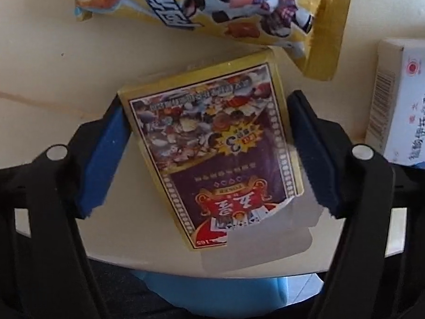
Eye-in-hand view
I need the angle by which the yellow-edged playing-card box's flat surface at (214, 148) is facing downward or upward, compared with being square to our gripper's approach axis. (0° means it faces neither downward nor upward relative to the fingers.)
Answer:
Up by 12 degrees
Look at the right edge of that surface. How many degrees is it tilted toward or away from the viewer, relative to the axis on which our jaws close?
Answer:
Toward by 1 degree
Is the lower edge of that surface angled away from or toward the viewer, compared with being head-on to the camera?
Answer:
Away
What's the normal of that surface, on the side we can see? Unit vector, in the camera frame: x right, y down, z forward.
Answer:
[0.00, 0.51, -0.86]
